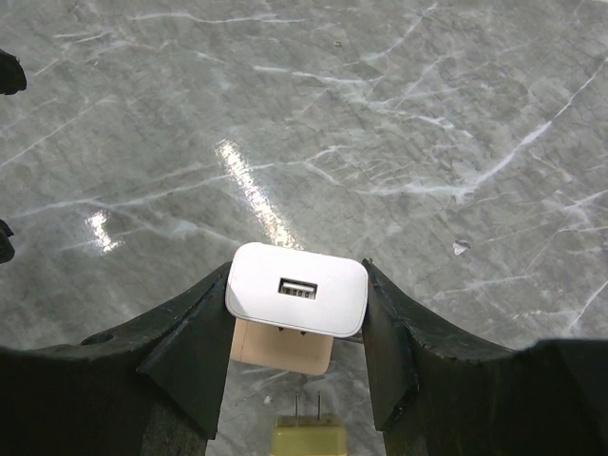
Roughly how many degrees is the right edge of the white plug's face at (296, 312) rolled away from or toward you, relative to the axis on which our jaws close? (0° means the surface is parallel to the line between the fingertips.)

3° away

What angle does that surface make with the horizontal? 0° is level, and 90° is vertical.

2°

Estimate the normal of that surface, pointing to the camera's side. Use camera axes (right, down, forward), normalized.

x=0.01, y=-0.21, z=-0.98

